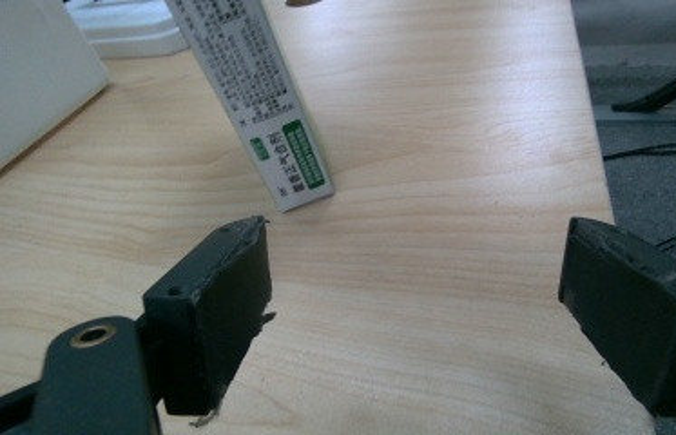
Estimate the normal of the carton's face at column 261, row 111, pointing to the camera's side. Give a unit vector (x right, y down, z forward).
[0.25, 0.63, -0.73]

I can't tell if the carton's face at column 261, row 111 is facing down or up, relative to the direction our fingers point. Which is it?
Down.

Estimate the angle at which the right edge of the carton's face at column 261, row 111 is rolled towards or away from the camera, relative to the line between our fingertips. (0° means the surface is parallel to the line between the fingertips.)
Away by 19 degrees.

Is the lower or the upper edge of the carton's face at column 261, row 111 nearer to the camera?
Upper.

